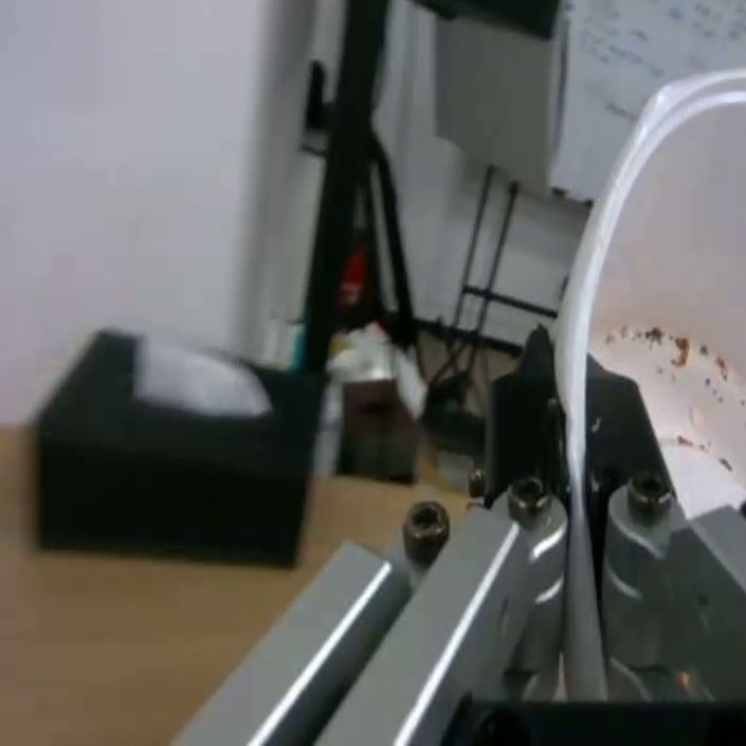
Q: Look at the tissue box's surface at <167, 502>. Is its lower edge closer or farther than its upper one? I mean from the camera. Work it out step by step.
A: Normal (right, down, forward): (0.05, 0.48, -0.87)
Result: Farther
